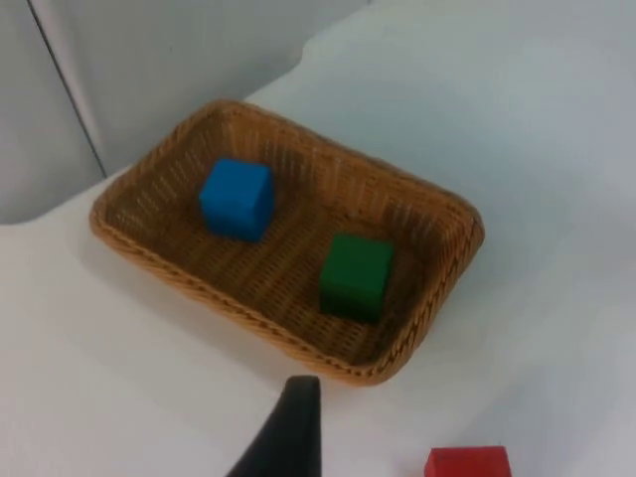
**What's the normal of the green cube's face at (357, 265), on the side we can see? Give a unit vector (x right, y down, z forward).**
x=-0.04, y=-0.59, z=-0.80

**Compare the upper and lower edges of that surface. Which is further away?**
The upper edge

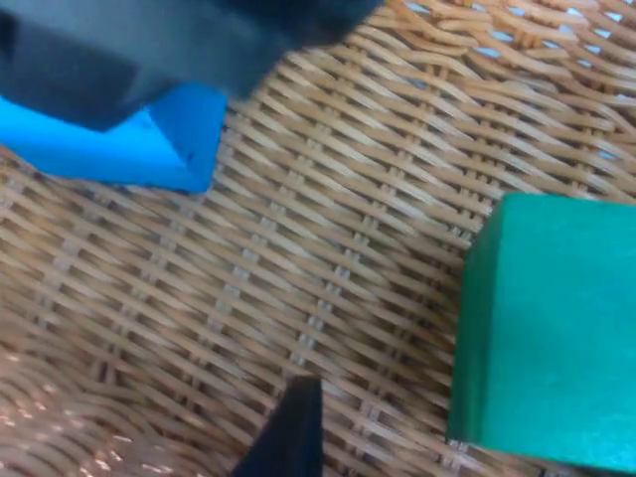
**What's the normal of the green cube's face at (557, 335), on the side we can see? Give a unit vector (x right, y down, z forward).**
x=-0.13, y=-0.26, z=-0.96

